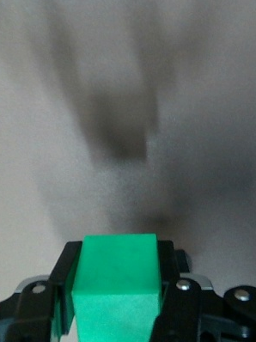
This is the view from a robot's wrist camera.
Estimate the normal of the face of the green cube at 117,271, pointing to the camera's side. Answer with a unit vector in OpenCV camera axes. x=-0.04, y=-0.87, z=-0.48
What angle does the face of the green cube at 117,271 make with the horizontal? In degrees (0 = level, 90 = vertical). 87 deg.
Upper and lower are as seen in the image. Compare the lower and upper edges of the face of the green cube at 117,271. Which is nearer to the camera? Lower.
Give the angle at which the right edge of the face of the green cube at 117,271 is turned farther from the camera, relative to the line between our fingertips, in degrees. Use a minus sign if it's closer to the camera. -1
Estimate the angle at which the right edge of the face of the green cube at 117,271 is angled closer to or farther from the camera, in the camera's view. 5 deg closer.
